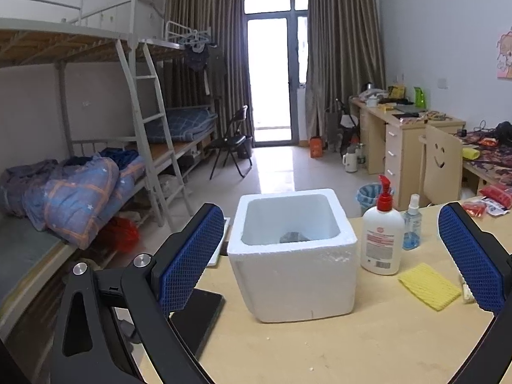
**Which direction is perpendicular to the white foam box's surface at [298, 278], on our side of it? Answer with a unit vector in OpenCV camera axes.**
(-0.07, 0.43, -0.90)

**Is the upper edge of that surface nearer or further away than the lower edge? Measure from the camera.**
Nearer

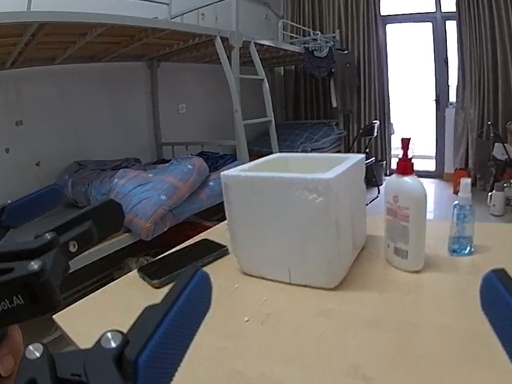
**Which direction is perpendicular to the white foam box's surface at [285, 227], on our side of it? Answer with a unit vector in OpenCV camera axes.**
(-0.52, 0.27, -0.81)

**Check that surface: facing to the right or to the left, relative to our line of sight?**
To the left

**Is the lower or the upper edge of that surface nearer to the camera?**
The upper edge

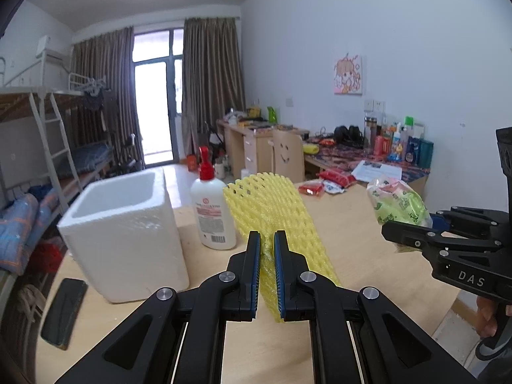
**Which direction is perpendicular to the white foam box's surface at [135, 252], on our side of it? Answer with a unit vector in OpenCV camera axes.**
(0.42, 0.36, -0.83)

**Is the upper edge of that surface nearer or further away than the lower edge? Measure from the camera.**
Nearer

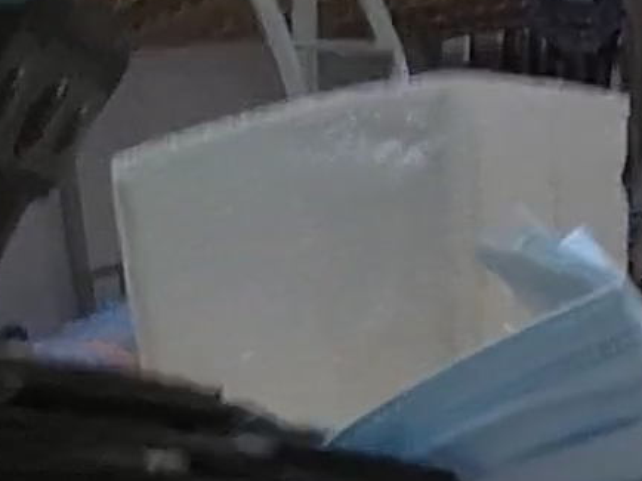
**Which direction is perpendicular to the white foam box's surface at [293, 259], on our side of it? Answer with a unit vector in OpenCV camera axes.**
(-0.59, 0.14, -0.80)

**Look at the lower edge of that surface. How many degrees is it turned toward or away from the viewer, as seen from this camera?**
12 degrees away from the viewer

